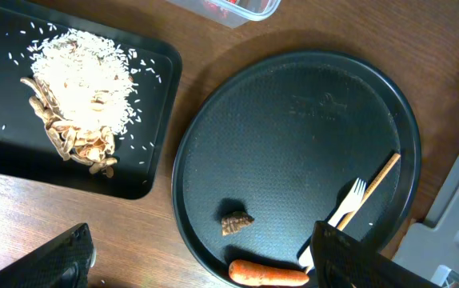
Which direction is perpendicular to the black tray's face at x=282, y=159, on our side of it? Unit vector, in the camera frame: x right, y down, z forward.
[0.22, 0.22, -0.95]
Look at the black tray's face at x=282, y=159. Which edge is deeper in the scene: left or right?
The right edge
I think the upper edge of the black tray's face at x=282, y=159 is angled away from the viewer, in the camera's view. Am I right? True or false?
False
